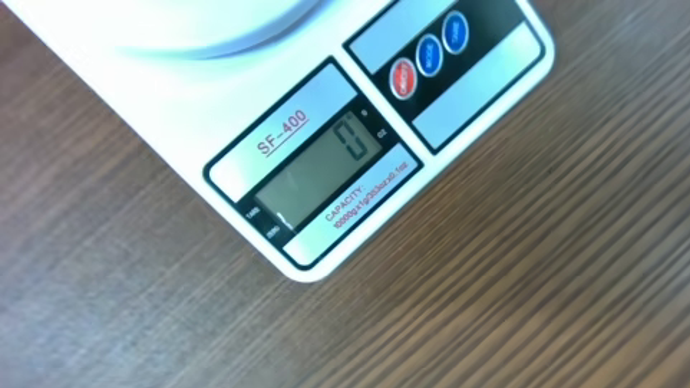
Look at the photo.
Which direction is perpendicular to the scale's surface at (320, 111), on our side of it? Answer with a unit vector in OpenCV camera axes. x=0.02, y=0.05, z=-1.00
